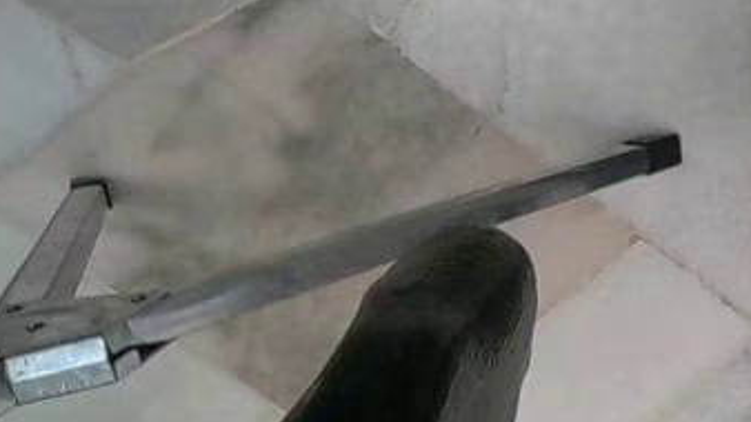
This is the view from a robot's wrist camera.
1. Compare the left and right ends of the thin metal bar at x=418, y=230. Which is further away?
The right end.
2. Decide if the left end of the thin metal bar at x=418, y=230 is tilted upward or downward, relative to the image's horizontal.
Downward.
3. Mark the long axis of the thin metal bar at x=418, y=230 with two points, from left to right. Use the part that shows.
x=107, y=331 and x=679, y=146
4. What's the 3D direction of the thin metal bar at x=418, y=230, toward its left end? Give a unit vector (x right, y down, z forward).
[-0.83, 0.26, -0.50]
